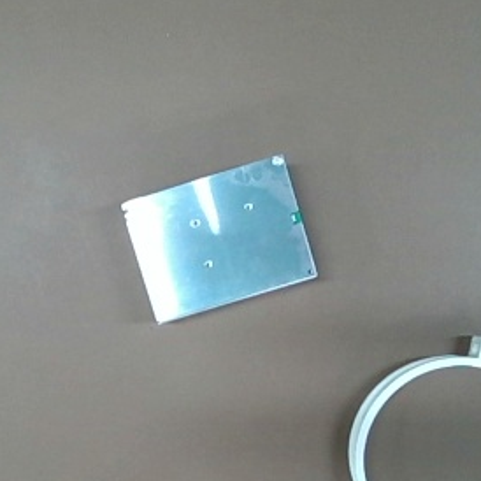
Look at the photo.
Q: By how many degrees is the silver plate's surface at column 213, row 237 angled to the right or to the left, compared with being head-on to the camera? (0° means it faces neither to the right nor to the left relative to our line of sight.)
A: 2 degrees to the right.
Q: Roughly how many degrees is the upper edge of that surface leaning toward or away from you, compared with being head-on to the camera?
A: 0 degrees.
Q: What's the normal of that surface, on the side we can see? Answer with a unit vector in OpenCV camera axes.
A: [0.08, 0.00, -1.00]
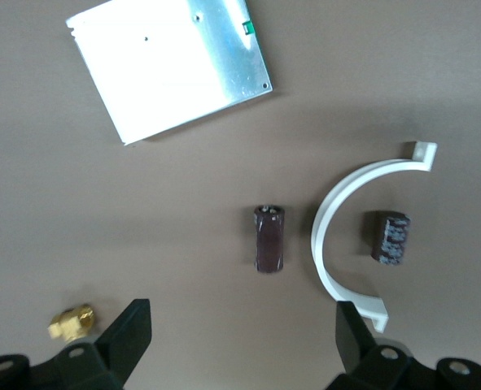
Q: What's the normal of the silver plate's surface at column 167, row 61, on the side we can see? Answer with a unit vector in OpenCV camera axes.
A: [-0.05, 0.32, -0.95]
